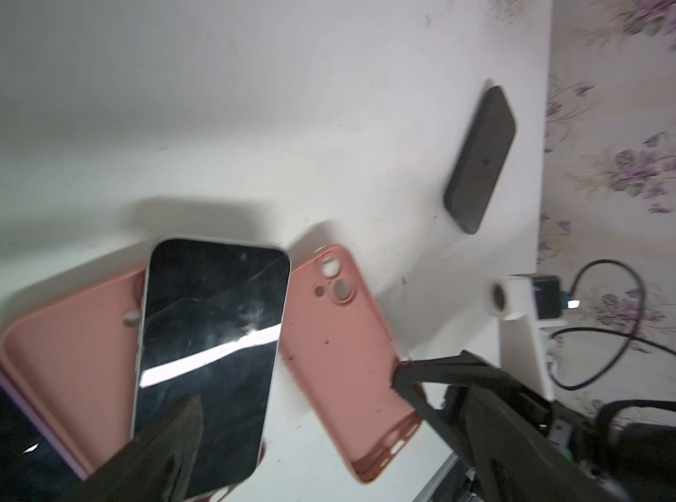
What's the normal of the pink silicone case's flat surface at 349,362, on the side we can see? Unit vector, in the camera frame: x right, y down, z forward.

(0.37, -0.04, -0.93)

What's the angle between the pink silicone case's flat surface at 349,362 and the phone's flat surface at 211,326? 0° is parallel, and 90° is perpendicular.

17 degrees

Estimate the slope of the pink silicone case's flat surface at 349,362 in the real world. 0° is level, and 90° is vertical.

19 degrees

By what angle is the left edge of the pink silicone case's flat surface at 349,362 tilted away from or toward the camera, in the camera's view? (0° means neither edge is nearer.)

toward the camera by 25 degrees

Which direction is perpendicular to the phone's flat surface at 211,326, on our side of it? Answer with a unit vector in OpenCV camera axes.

(0.50, 0.21, -0.84)

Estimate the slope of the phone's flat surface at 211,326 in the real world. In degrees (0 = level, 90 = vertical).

8 degrees

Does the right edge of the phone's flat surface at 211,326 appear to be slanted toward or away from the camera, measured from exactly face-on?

away from the camera

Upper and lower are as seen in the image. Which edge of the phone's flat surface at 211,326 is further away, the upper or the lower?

the lower edge

